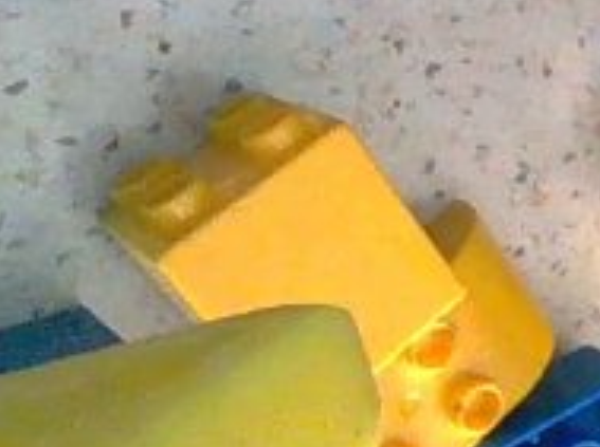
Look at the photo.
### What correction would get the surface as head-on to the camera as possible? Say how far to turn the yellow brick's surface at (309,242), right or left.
turn it 20° left

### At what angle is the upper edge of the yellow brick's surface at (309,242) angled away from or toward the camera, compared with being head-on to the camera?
14° toward

